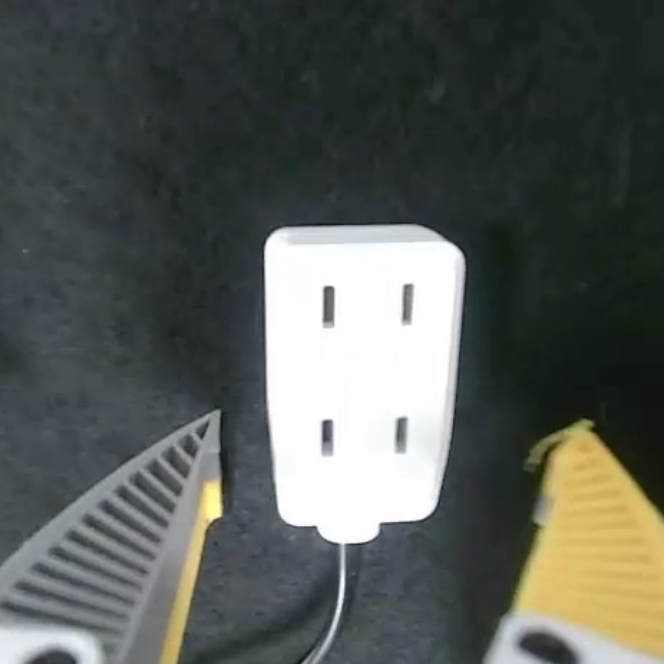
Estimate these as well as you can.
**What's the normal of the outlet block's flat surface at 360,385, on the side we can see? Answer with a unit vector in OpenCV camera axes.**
[-0.02, 0.30, -0.95]

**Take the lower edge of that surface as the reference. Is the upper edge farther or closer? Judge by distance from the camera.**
closer

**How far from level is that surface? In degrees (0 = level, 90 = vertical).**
2 deg

